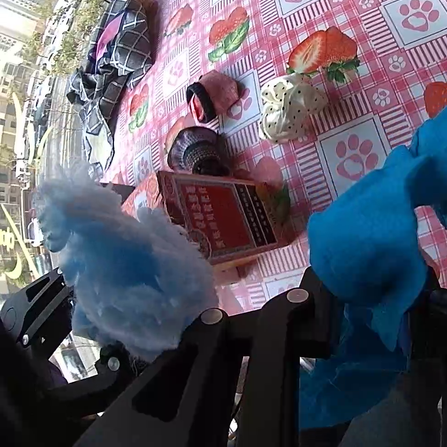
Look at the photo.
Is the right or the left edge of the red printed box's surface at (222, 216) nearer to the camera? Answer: left
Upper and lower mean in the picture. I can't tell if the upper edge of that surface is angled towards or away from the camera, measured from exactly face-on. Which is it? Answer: away
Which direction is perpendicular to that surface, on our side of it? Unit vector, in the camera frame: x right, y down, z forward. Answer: [0.66, -0.37, -0.66]
